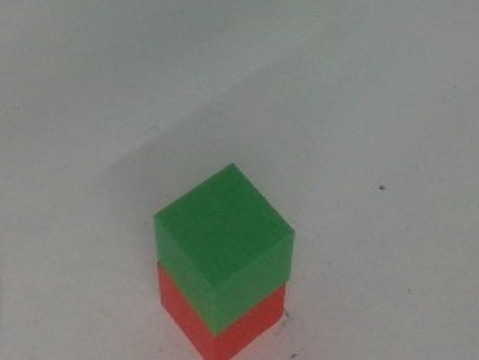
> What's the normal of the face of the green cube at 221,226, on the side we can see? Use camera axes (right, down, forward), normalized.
(0.03, -0.49, -0.87)
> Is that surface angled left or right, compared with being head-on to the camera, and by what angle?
1 degree right
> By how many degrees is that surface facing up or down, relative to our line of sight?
26 degrees up
